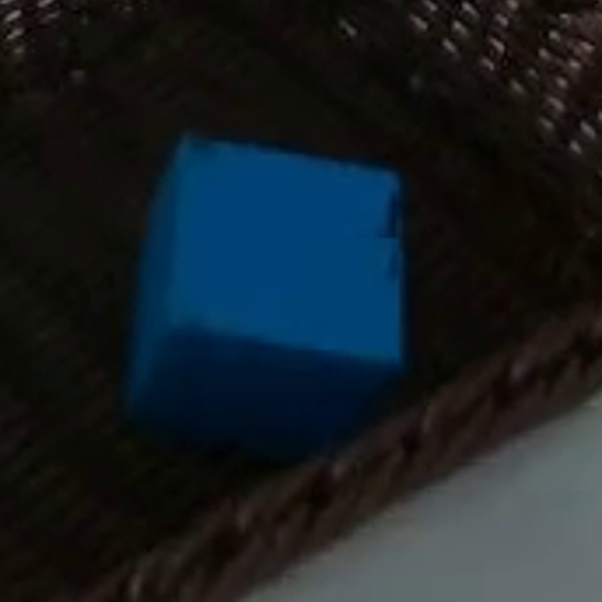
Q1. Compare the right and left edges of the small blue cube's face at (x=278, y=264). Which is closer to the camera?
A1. left

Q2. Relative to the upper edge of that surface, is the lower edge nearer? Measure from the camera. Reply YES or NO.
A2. YES

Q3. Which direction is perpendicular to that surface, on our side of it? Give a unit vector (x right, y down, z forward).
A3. (0.23, -0.51, -0.83)

